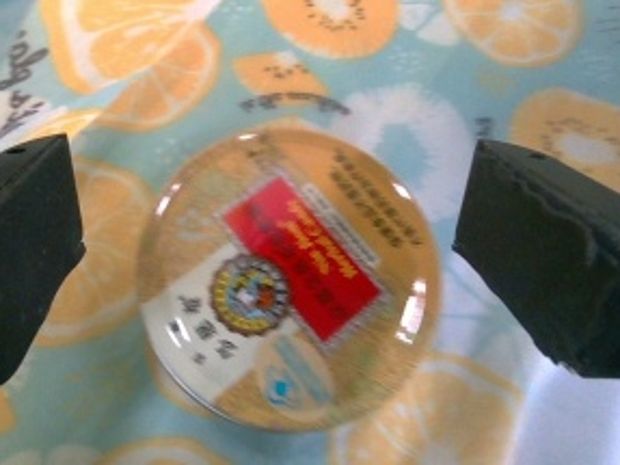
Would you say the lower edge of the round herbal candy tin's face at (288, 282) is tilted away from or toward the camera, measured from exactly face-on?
toward
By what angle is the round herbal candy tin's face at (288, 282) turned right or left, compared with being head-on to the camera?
8 deg right
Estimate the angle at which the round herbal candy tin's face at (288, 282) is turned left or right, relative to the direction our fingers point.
2 deg right
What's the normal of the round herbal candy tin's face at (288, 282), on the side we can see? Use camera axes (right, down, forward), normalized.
x=0.18, y=-0.30, z=-0.94
